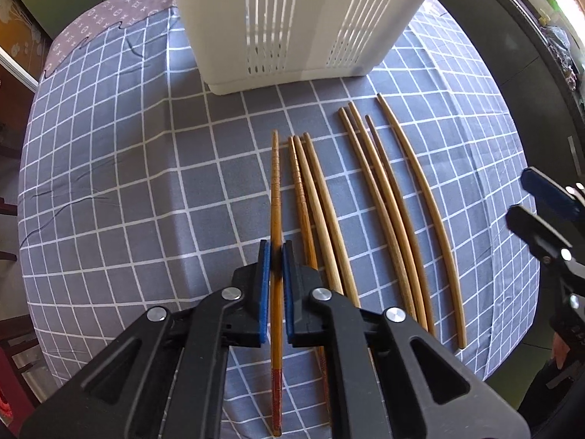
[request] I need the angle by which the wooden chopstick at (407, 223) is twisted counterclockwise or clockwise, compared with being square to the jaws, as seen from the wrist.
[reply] 21° counterclockwise.
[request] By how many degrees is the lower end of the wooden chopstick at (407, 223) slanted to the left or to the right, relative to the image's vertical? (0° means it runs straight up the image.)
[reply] 17° to the right.
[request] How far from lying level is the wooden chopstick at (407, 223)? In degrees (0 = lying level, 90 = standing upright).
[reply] 0°.
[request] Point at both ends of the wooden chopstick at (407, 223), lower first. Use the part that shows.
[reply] (431, 336) and (364, 115)
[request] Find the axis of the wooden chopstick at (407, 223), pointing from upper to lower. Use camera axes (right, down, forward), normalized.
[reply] (0.33, 0.94, -0.02)
